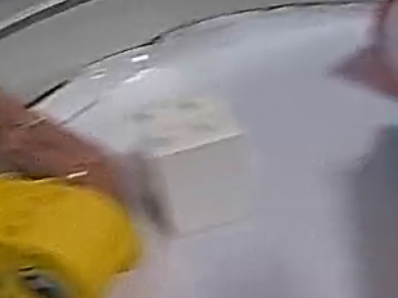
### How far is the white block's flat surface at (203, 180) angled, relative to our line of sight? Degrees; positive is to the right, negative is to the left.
19

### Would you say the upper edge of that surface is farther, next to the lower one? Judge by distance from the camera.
No

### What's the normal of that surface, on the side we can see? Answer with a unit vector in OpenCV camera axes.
[0.27, 0.51, -0.82]

